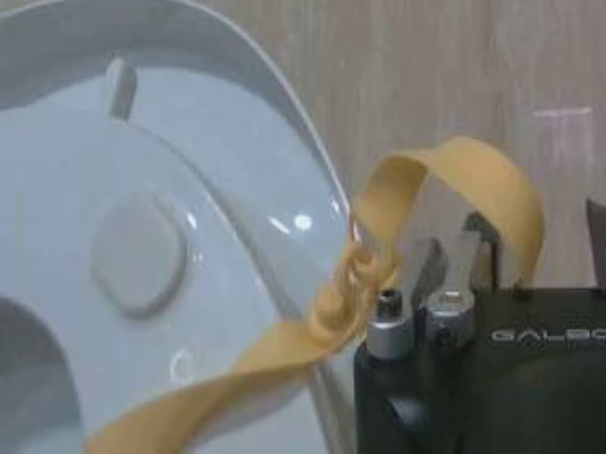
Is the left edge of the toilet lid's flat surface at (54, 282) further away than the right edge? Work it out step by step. Normal (right, down, forward): [-0.42, -0.29, -0.86]
Result: yep
